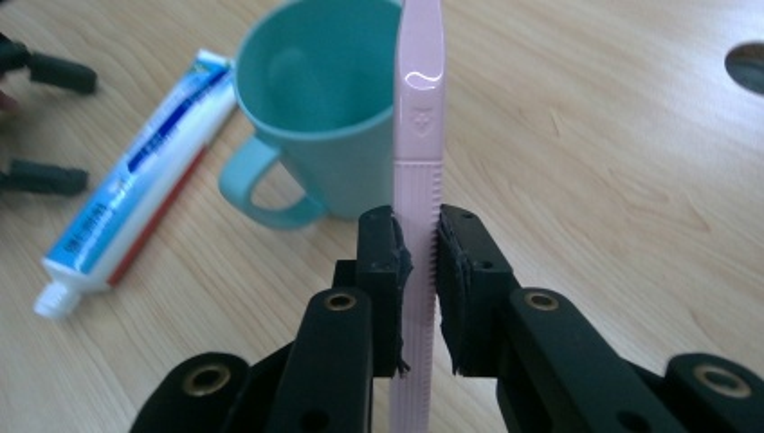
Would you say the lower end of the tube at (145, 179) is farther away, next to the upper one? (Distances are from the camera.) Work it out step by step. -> Ends: lower (48, 317); upper (228, 60)
Axis, upper to lower (right, down, forward): [-0.31, 0.85, -0.42]
Result: Nope.
